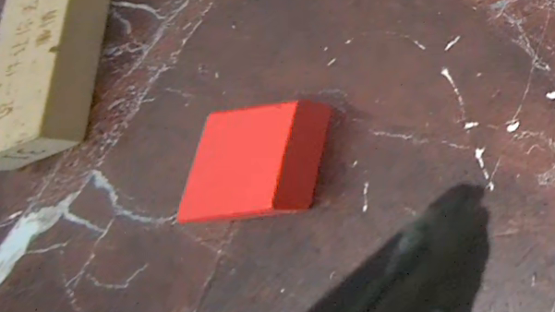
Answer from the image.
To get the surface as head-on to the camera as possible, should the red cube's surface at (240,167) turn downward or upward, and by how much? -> Turn it 13° down.
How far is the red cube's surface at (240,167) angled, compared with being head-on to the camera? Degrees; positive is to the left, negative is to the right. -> 45
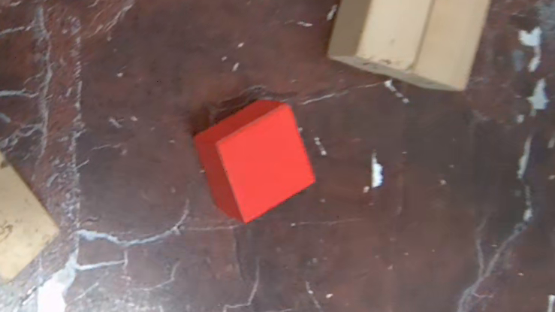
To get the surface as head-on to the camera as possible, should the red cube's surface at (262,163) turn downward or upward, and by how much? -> Turn it 13° up.
